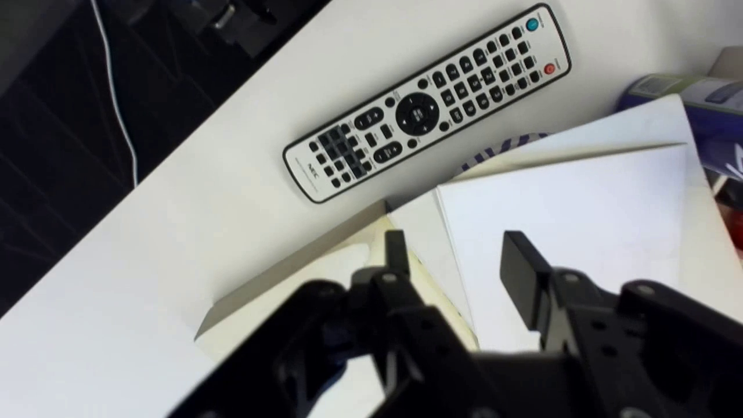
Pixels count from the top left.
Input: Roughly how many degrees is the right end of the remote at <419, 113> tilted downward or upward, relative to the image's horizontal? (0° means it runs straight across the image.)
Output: 29 deg up
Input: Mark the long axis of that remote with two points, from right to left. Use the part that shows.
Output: <562, 34> and <295, 182>
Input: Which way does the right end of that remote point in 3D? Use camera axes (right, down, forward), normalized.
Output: (0.87, -0.46, -0.18)
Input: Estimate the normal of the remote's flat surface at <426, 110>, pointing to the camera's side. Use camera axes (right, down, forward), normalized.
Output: (-0.02, 0.33, -0.95)
